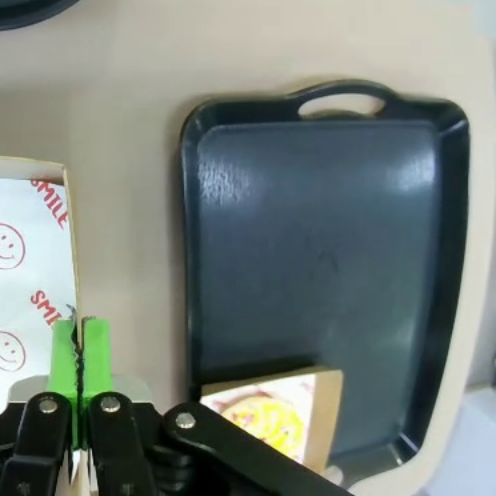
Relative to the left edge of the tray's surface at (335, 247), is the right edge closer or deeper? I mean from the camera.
Deeper
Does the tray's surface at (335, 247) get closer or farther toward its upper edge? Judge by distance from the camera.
Closer
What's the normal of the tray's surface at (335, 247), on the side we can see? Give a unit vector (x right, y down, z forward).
[0.35, 0.25, -0.90]
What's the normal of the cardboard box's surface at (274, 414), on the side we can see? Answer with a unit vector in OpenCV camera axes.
[0.40, 0.09, -0.91]
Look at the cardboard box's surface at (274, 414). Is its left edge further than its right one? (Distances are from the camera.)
No
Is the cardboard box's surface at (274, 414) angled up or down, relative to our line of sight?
Down
